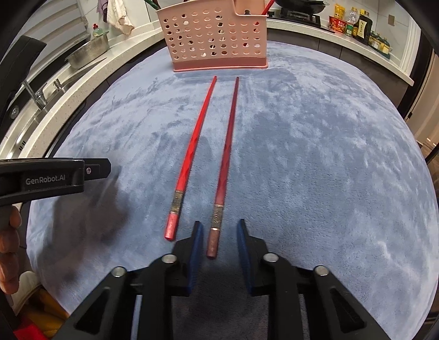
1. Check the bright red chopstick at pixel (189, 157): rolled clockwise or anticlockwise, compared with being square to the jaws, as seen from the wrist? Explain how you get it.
Ends: upper (216, 76); lower (168, 240)
Axis, lower to upper (right, down, forward): [0.13, -0.83, 0.55]
Fingers: [0.00, -0.17, 0.98]
Result: clockwise
